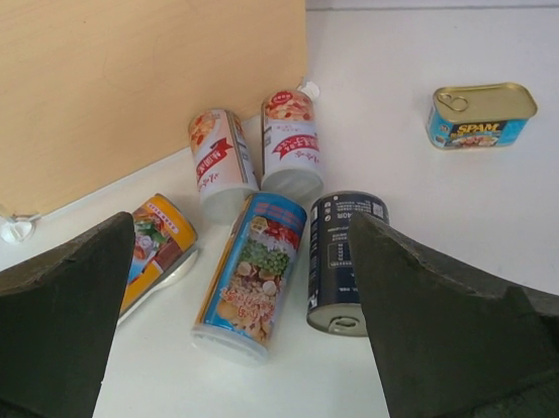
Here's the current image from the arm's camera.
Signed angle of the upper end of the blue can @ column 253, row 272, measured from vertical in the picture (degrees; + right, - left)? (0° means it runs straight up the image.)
18

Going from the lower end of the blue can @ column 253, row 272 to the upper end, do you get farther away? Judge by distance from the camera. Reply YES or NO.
YES

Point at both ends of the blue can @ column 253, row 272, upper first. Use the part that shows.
column 279, row 195 and column 225, row 357

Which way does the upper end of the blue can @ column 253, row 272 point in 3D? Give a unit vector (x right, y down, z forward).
[0.26, -0.82, 0.51]

